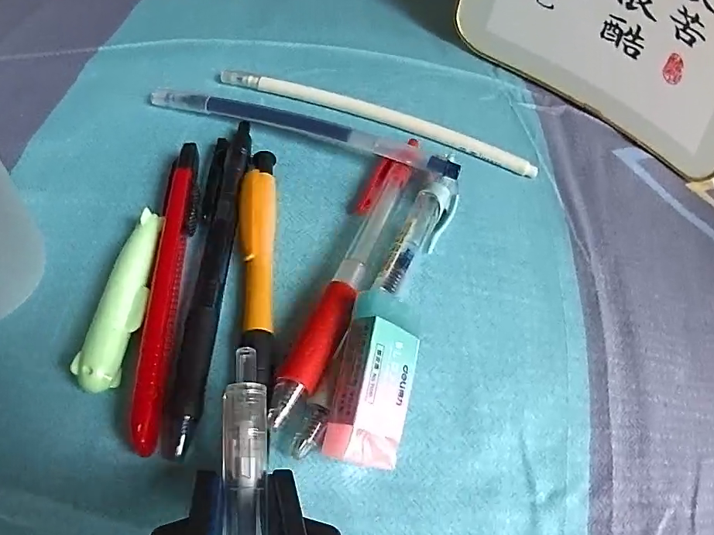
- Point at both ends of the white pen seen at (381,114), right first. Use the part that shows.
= (536,174) and (219,75)
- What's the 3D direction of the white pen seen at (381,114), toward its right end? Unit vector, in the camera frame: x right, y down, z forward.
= [0.94, 0.34, -0.05]
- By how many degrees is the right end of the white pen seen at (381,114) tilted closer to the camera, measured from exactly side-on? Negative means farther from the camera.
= 6
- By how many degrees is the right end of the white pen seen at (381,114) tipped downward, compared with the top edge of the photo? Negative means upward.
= 17
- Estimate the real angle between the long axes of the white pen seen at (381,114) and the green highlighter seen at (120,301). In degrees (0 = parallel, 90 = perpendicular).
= 77°
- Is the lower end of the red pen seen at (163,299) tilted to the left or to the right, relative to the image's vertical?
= left
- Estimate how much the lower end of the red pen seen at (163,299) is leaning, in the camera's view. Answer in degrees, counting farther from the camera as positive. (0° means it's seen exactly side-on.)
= -32
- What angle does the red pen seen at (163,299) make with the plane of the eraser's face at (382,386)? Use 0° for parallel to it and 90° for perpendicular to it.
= 15°
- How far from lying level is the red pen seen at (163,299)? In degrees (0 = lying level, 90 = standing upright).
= 1°
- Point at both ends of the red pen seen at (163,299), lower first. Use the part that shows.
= (142,456) and (192,143)
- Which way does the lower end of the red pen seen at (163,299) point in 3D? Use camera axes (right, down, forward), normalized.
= [0.05, 0.83, -0.55]
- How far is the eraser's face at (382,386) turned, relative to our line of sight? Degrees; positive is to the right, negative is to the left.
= 42
